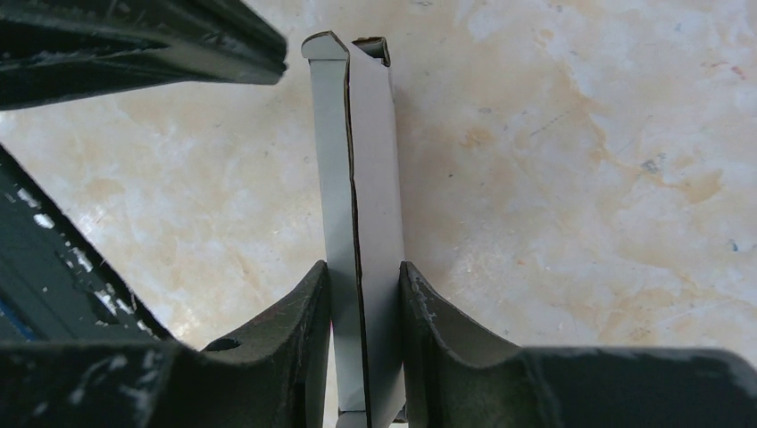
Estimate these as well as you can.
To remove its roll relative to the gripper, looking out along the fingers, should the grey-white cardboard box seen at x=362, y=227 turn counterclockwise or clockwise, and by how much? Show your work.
Ends: upper x=345, y=31; lower x=379, y=427
Axis, lower to upper (right, down, forward): (-0.08, -0.99, -0.13)
Fingers: (0.00, -0.76, 0.65)
Result: turn it 6° clockwise
